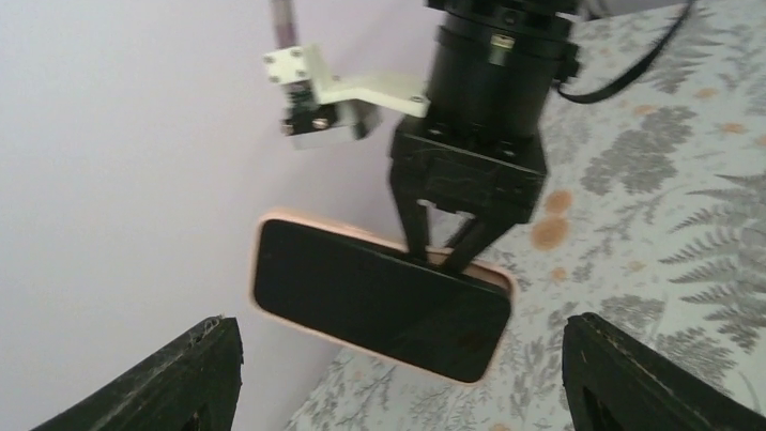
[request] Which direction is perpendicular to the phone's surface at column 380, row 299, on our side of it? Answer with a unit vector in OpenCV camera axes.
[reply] x=-0.23, y=0.43, z=-0.87
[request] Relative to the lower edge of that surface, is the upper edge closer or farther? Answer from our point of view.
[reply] closer
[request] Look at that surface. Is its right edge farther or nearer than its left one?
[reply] nearer
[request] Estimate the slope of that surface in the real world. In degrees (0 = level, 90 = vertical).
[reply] 72 degrees
